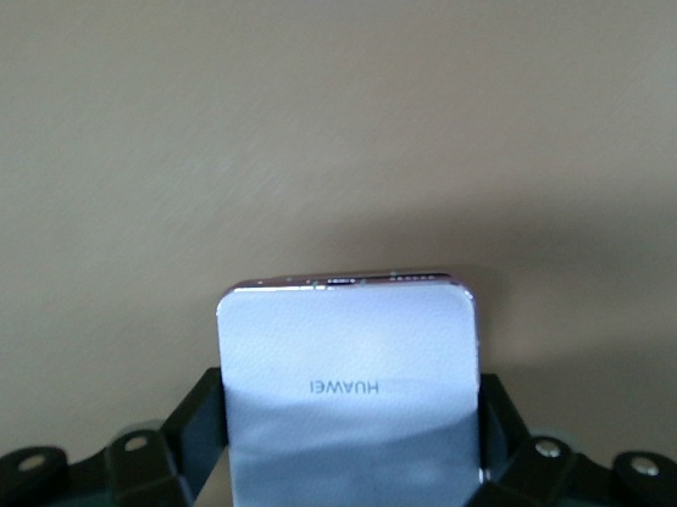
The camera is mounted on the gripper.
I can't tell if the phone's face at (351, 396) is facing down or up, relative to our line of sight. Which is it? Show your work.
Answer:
Normal (right, down, forward): (-0.19, 0.12, -0.97)
Result: down
